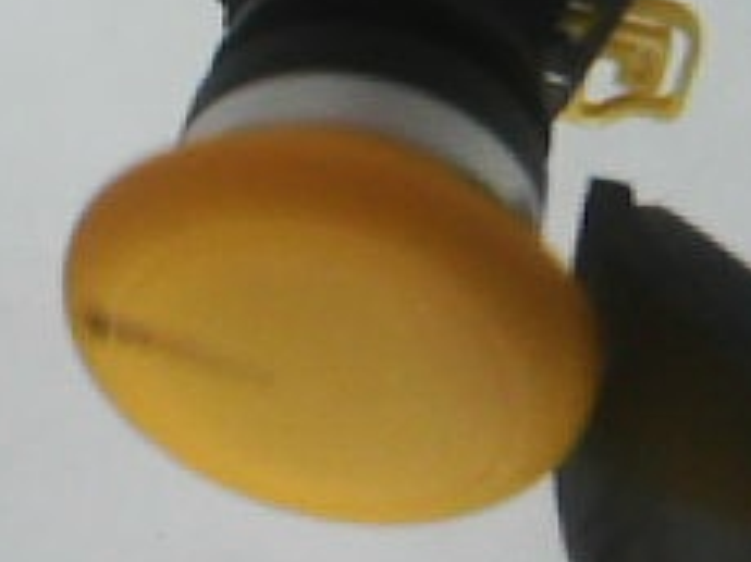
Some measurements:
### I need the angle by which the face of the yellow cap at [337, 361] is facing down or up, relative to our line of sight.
48° down.

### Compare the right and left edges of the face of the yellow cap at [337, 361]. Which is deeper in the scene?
Left.

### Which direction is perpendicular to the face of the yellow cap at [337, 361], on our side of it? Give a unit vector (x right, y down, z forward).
(-0.15, 0.70, -0.70)

